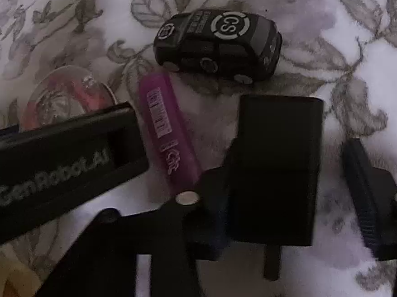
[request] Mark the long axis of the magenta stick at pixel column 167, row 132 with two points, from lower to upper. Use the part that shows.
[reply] column 189, row 189 and column 149, row 74
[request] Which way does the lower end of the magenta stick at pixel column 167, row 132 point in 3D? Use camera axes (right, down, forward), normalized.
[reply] x=0.35, y=0.86, z=-0.37
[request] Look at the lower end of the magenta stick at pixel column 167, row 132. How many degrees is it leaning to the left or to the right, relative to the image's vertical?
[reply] to the right by 19 deg
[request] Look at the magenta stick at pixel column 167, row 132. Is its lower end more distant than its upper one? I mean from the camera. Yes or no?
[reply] no
